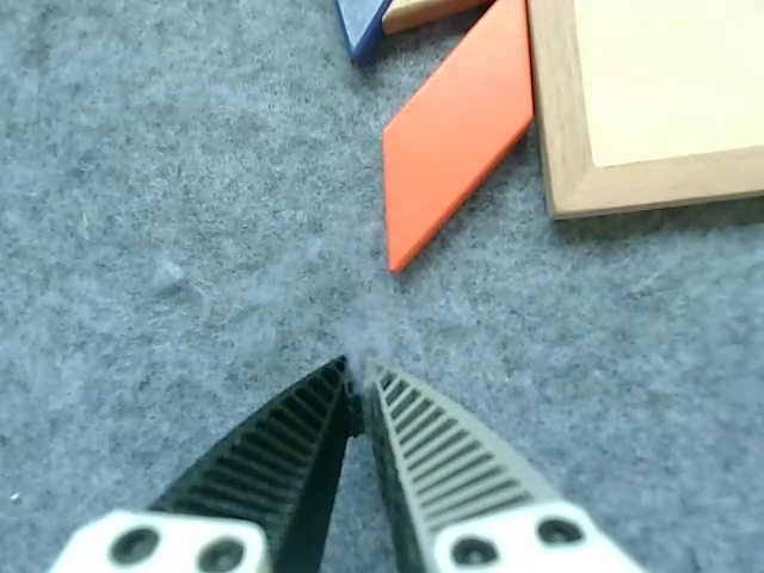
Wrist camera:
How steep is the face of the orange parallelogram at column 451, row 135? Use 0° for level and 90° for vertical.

0 degrees

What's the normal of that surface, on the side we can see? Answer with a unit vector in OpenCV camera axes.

x=-0.14, y=-0.07, z=-0.99

